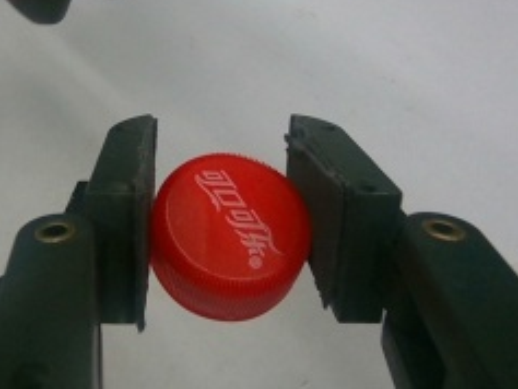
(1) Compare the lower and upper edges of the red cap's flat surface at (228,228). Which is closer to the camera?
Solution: lower
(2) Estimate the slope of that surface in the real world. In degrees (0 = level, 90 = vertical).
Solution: 9 degrees
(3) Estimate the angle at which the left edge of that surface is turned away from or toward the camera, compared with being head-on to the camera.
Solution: 9 degrees toward
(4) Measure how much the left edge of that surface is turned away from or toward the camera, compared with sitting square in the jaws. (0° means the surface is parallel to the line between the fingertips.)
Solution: 3 degrees toward
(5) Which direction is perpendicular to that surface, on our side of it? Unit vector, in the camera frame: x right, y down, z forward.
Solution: [0.19, -0.49, -0.85]
